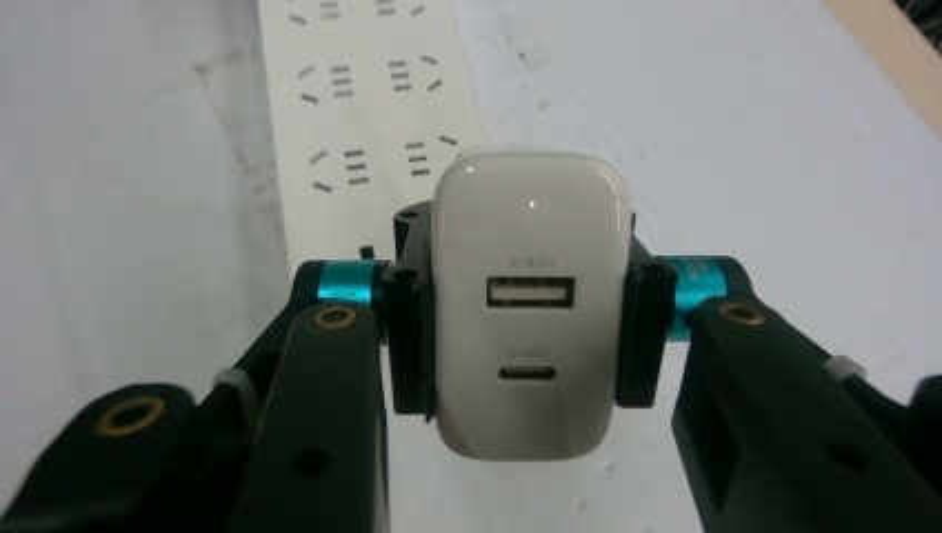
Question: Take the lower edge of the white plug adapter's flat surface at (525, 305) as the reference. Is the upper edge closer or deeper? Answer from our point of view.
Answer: Closer

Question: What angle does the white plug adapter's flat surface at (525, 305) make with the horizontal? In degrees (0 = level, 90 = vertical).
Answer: 32°

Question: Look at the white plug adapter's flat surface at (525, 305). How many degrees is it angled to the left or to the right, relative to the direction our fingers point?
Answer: Left by 2°

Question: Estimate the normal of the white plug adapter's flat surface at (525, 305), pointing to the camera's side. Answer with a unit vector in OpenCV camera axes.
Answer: x=-0.02, y=0.22, z=-0.97

